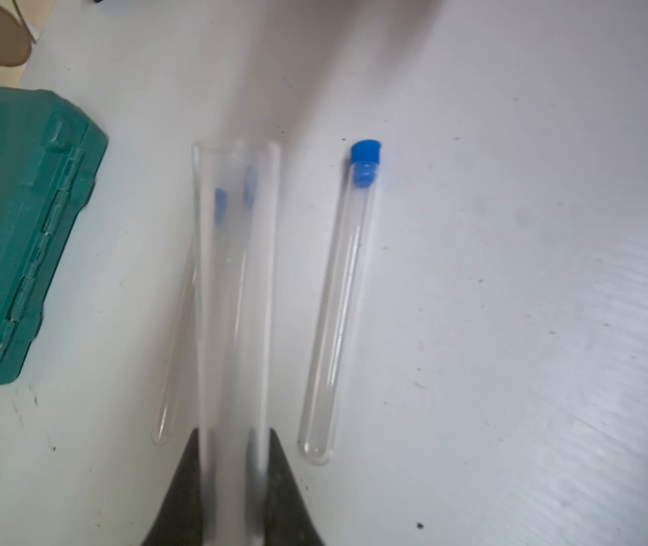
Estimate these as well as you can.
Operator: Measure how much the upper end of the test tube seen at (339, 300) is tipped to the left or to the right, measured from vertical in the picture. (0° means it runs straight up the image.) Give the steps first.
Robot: Ends: upper (365, 140); lower (311, 463)
Result: 9 degrees right
